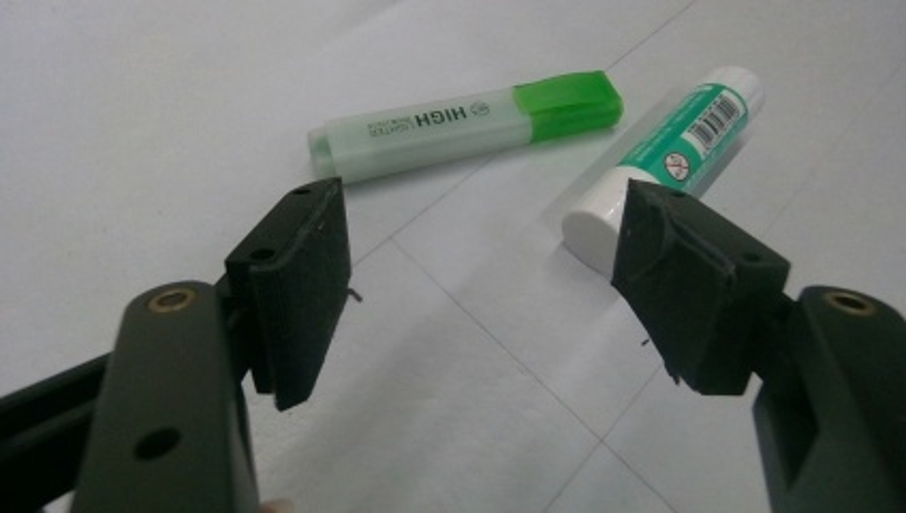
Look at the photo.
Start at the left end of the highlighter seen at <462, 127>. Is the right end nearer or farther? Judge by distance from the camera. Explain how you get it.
Ends: right <621, 94>; left <310, 160>
Axis, left to right (right, down, forward): (0.95, -0.25, 0.18)
Result: Farther.

